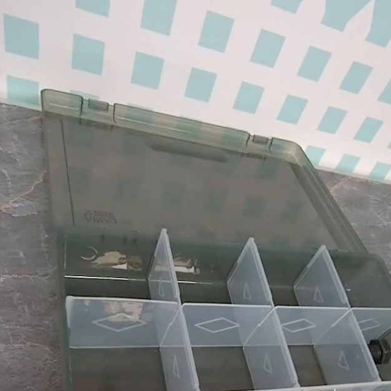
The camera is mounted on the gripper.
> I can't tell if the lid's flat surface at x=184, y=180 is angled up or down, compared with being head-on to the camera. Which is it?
Up
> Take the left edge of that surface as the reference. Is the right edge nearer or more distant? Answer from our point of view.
More distant
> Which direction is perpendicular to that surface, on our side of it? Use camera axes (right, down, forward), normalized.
(0.31, -0.74, -0.59)
